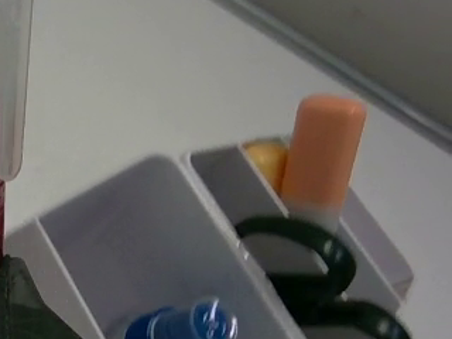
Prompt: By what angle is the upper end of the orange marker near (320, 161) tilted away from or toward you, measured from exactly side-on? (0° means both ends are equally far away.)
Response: Toward by 17 degrees

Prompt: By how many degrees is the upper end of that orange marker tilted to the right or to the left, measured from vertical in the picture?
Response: Right by 14 degrees

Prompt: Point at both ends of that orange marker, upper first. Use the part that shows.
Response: (336, 95) and (304, 225)

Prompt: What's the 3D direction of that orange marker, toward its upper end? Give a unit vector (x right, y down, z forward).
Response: [0.14, -0.94, -0.32]

